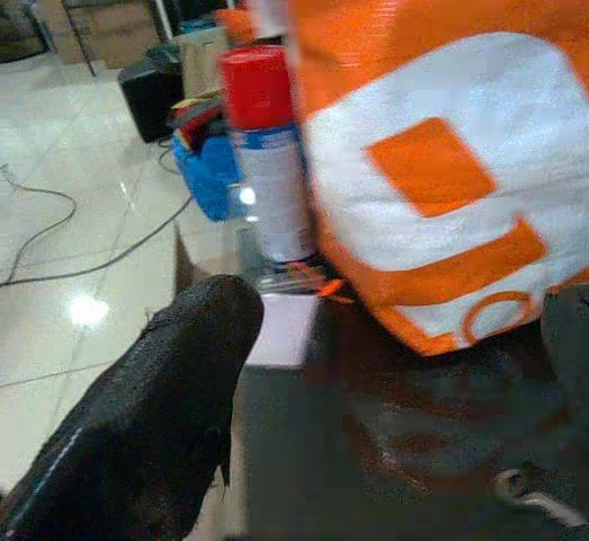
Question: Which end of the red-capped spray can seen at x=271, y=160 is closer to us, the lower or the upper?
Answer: Upper

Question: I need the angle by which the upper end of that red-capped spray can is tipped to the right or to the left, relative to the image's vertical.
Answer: Left by 11°

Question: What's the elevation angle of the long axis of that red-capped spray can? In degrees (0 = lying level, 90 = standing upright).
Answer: 86°

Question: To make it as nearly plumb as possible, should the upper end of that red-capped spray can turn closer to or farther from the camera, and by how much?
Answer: Turn it closer to the camera by 2°

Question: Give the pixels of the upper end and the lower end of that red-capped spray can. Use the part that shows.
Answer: x=249, y=46 and x=290, y=261

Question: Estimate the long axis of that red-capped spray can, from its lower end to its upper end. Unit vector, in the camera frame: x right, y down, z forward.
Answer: [-0.14, -0.78, -0.61]

